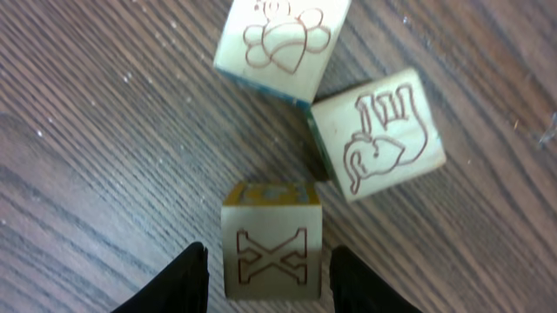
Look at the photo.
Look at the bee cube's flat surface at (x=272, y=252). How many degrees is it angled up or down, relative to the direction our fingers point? up by 20°
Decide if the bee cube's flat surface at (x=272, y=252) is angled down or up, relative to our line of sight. down
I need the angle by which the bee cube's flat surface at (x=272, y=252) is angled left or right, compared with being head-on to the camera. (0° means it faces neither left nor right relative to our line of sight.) left by 5°
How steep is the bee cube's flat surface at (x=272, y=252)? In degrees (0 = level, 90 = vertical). 4°
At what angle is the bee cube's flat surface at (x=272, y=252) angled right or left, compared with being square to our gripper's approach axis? left by 4°
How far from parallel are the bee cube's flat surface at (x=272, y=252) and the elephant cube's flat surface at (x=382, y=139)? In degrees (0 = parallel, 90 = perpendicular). 3°
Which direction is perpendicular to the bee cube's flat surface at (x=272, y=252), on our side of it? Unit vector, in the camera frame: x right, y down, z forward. (-0.06, 0.08, -0.99)
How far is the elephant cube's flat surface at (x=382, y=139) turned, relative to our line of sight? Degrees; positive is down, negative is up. 4
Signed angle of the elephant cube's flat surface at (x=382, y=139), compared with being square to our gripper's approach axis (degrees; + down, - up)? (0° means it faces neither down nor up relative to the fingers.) -18
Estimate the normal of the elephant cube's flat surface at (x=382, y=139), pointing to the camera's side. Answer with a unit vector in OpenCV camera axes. (-0.02, 0.13, -0.99)
